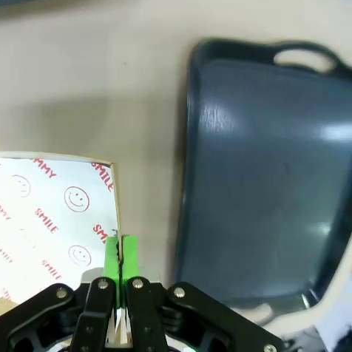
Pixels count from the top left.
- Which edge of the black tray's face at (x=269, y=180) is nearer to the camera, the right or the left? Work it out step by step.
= Normal (right, down, forward): (0.15, 0.36, -0.92)
Result: left
